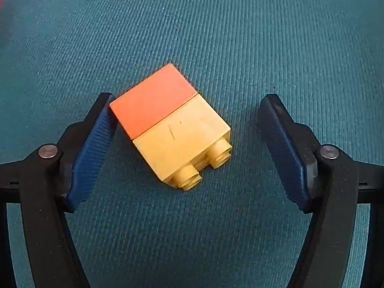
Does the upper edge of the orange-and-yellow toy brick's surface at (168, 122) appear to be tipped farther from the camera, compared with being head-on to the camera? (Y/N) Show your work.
Normal (right, down, forward): (-0.10, -0.24, -0.97)
Result: Y
